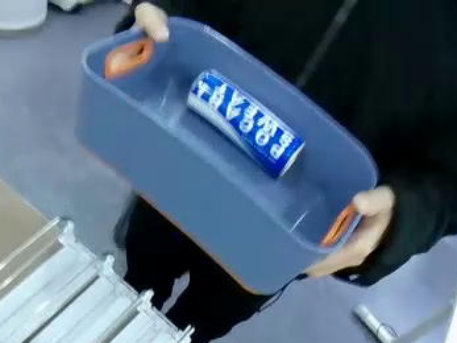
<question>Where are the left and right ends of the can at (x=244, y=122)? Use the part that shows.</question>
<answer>(x=193, y=84) and (x=293, y=164)</answer>
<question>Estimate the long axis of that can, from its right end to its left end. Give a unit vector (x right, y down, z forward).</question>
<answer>x=-0.76, y=-0.64, z=0.11</answer>
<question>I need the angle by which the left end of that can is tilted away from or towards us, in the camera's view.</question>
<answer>away by 9 degrees</answer>
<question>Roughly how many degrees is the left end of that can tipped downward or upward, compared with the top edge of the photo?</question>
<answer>up by 39 degrees</answer>
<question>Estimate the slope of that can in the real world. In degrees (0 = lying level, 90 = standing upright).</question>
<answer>3 degrees</answer>
